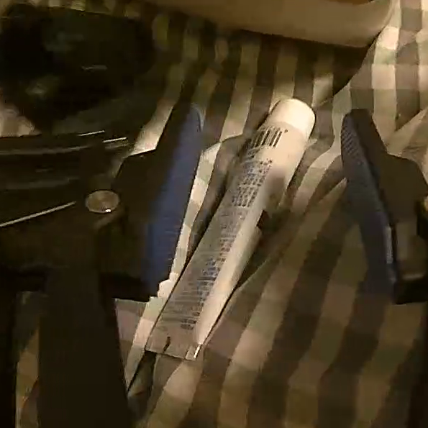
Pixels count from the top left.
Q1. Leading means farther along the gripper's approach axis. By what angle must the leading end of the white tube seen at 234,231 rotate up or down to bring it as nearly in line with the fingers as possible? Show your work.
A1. Ends: upper 298,100; lower 166,358
Axis, lower to upper (right, down, forward): [0.44, -0.82, 0.37]
Fingers: [0.11, -0.67, 0.74]
Result: Turn it 21 degrees down.

